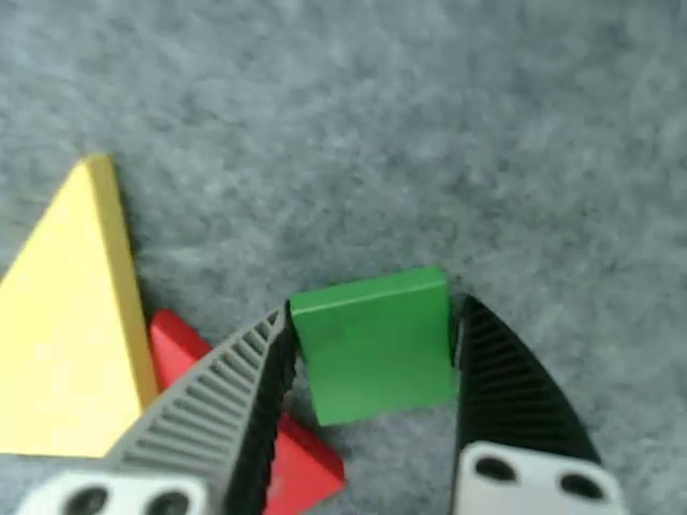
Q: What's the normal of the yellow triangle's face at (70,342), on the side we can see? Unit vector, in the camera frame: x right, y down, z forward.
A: x=0.00, y=0.30, z=-0.95
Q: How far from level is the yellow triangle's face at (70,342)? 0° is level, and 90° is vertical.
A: 8 deg.
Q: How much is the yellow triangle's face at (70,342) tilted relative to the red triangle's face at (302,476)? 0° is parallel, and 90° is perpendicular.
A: 9 deg.
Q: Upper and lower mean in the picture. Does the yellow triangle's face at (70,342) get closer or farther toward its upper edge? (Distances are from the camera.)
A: Closer.
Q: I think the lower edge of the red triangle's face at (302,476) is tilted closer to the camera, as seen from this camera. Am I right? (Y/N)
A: N
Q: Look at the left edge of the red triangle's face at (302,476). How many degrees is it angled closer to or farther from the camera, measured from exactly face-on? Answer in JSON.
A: {"direction": "closer", "degrees": 2}
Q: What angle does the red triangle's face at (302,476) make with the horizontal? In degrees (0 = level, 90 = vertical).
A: 2 deg.
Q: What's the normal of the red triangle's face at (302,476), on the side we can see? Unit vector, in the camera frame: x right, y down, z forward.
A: x=0.09, y=0.41, z=-0.91
